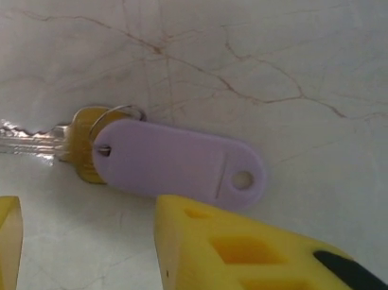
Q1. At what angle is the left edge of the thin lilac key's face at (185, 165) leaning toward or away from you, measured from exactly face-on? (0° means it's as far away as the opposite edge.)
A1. Toward me by 4 degrees

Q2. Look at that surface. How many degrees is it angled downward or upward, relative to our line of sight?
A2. Downward by 19 degrees

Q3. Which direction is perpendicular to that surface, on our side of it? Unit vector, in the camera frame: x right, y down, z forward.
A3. [0.09, 0.27, -0.96]

